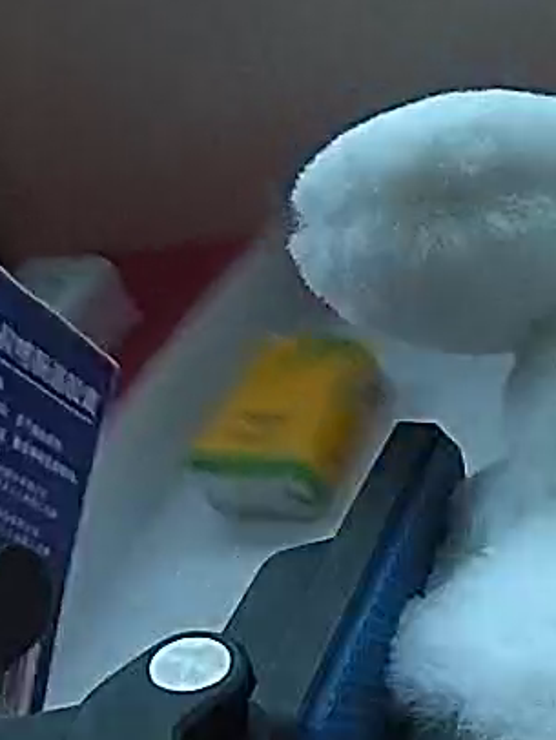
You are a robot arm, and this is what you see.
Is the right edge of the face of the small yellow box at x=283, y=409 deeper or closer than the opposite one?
closer
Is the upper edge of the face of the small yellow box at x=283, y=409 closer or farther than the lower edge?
farther
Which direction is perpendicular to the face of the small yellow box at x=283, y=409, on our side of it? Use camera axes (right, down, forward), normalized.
[-0.35, -0.73, -0.58]
